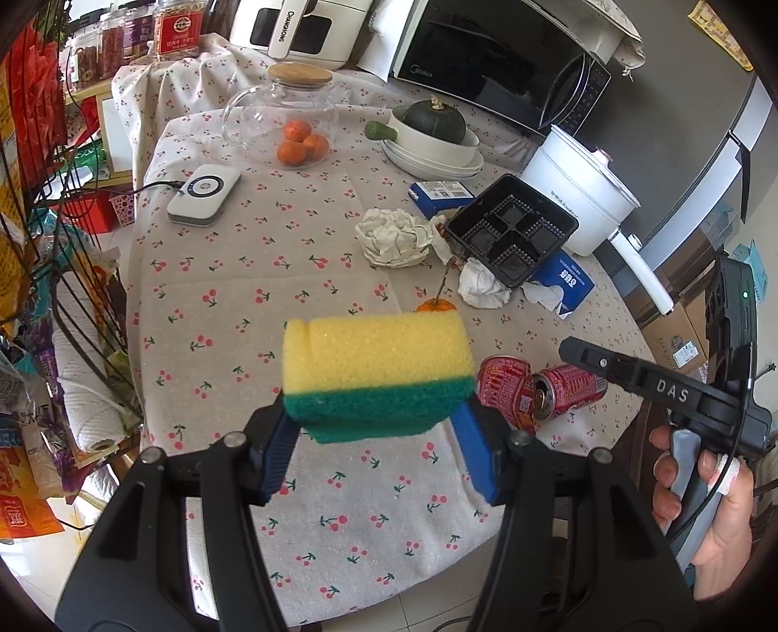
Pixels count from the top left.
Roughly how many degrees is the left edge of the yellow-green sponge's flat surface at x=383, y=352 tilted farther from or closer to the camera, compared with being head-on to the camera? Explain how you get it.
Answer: Normal (right, down, forward): x=0.13, y=-0.48, z=-0.87
Result: 7° closer to the camera
